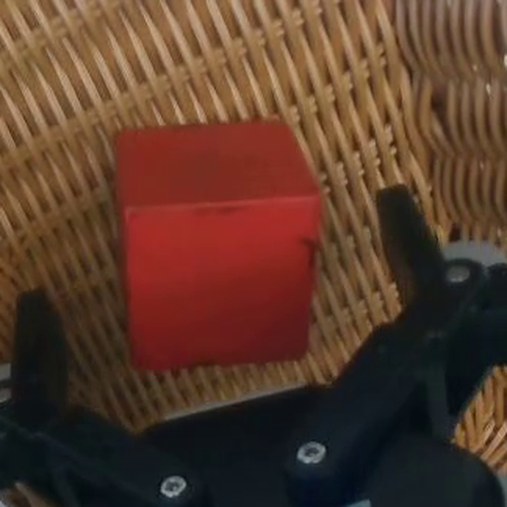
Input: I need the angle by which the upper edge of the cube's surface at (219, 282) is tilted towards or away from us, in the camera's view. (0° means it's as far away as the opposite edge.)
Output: Towards us by 32°.
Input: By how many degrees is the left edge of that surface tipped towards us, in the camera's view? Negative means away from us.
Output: 10
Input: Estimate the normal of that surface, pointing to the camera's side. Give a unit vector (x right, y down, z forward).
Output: [0.18, 0.50, -0.85]
